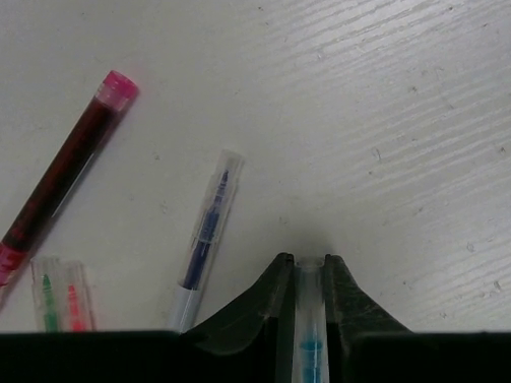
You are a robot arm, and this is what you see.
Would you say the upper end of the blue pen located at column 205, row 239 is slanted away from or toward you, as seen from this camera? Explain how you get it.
Ends: upper column 232, row 152; lower column 177, row 330
Axis, lower to upper (right, down, forward): (0.31, -0.94, -0.17)
Result: toward

